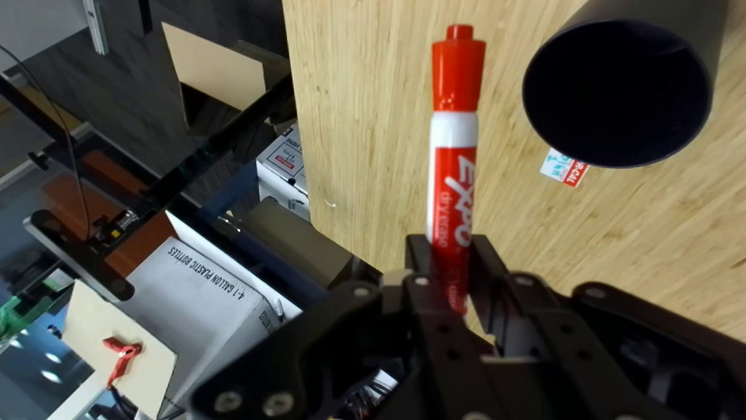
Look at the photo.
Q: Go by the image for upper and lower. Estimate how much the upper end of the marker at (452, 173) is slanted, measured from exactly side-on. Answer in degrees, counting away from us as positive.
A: -12
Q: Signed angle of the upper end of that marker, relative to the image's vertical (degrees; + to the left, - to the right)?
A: -2
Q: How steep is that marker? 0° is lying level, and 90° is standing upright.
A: 30 degrees
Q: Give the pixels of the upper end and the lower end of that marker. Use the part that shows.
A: (458, 24) and (448, 313)
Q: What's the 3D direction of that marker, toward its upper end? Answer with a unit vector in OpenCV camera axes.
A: [-0.02, -0.96, -0.27]
